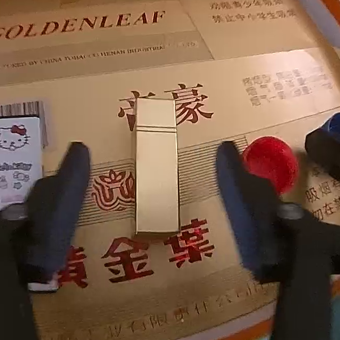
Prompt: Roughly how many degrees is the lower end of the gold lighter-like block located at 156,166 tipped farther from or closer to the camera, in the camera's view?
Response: Closer to the camera by 17 degrees.

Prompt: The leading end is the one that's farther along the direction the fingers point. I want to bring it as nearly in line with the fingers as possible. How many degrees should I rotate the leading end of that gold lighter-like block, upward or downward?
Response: Turn it downward by 40 degrees.

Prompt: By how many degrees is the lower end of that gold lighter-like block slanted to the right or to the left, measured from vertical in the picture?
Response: To the right by 1 degree.

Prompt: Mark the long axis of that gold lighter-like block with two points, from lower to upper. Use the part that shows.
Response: 157,234 and 155,97

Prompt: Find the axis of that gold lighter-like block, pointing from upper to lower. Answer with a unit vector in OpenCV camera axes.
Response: x=0.03, y=0.96, z=-0.27

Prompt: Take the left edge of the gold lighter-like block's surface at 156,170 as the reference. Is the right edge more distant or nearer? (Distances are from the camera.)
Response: More distant.

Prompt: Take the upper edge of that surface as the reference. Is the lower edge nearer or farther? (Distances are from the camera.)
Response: Nearer.

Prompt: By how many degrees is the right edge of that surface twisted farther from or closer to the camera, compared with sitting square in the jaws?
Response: Farther from the camera by 9 degrees.

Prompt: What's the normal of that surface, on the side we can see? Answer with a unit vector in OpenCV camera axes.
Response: x=0.21, y=-0.27, z=-0.94

